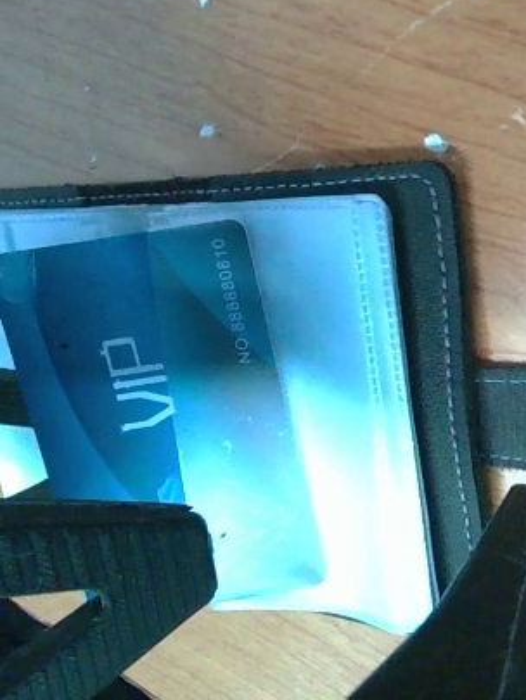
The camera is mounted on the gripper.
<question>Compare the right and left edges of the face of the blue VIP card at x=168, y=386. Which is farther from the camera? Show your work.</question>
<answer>Normal (right, down, forward): [-0.35, 0.27, -0.90]
Result: left</answer>
